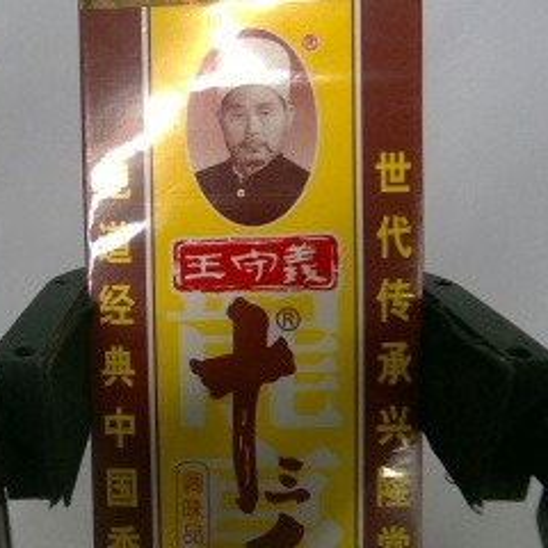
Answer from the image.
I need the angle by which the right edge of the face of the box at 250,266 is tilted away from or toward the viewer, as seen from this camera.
Away by 3 degrees
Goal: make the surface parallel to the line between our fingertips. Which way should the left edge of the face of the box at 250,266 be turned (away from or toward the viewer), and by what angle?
Turn it toward the viewer by 3 degrees
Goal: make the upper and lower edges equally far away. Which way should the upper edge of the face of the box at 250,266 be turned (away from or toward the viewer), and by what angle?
Turn it away from the viewer by 2 degrees
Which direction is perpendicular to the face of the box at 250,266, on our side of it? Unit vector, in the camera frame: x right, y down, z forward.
x=0.10, y=0.05, z=-0.99
